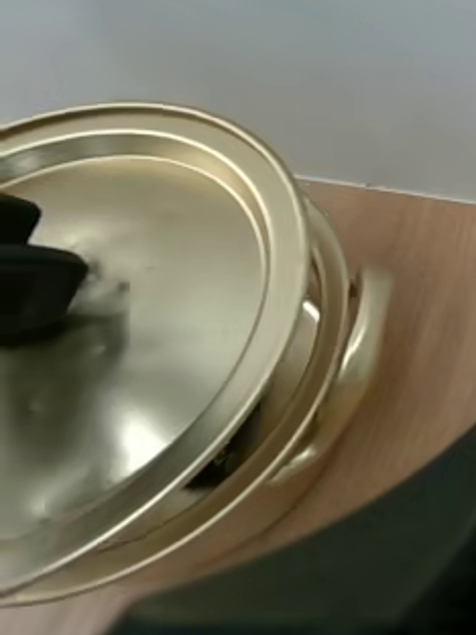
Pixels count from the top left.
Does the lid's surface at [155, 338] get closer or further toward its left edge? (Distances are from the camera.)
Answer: Further.
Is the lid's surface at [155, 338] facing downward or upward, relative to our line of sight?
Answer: Up.
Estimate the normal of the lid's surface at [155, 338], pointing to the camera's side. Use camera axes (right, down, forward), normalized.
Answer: (-0.31, -0.43, -0.85)
